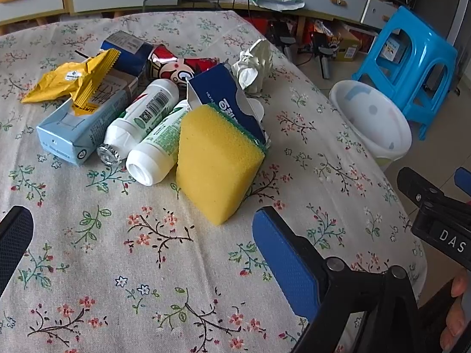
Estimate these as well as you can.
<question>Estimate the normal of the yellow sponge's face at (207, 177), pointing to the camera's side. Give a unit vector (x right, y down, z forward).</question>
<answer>[-0.65, 0.50, -0.57]</answer>
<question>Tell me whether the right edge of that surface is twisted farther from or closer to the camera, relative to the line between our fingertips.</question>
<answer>Closer</answer>
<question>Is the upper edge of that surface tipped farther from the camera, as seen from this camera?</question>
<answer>Nope</answer>
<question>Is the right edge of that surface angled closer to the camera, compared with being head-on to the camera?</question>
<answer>Yep</answer>
